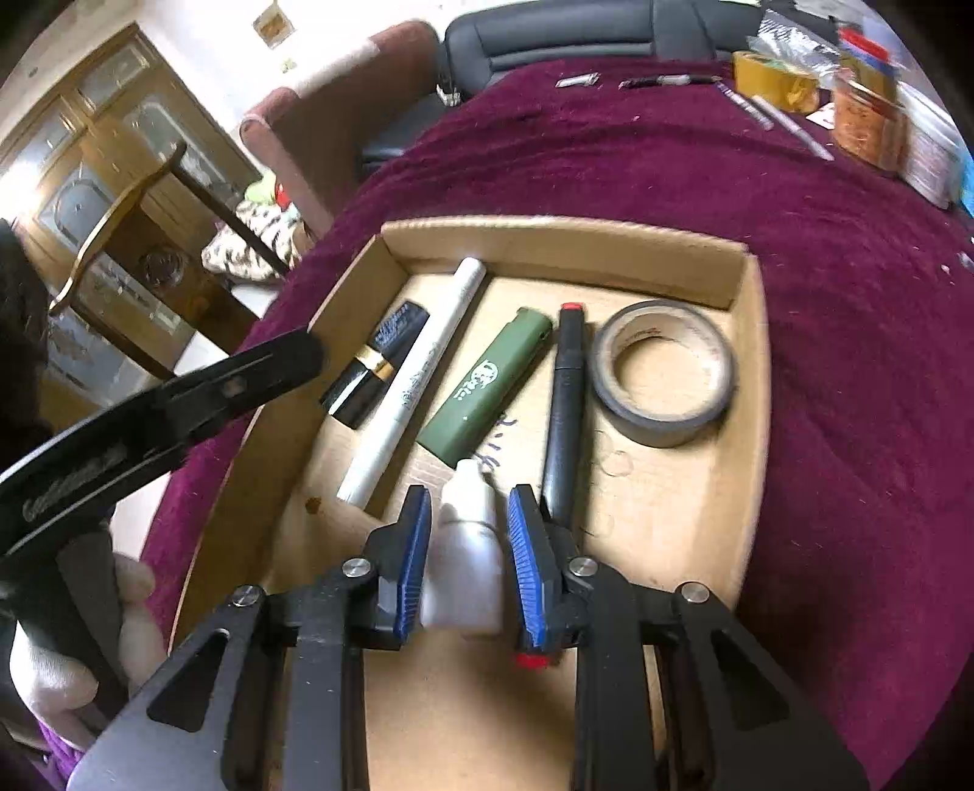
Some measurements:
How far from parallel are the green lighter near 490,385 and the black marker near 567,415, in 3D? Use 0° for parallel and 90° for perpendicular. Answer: 28 degrees.
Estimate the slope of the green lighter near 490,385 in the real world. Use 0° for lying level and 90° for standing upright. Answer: 0 degrees.
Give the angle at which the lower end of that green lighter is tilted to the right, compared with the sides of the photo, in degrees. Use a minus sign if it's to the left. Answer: -37
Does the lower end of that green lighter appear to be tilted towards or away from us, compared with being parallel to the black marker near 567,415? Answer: Away from us.
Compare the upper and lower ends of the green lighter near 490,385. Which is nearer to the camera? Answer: The lower end.
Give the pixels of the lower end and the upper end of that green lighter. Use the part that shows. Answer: 435,458 and 545,312
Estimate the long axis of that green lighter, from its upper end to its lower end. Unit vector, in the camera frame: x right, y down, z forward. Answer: x=-0.59, y=0.78, z=-0.22
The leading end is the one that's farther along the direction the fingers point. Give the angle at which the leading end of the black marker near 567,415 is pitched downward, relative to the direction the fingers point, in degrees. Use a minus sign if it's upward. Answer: -52
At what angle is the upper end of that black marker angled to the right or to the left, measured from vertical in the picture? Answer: To the right by 5 degrees.
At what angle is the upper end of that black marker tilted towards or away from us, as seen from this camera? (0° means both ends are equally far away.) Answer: Away from us by 25 degrees.
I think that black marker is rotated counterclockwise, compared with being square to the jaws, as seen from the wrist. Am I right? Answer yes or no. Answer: No.
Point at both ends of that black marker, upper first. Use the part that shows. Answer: 573,303 and 554,526
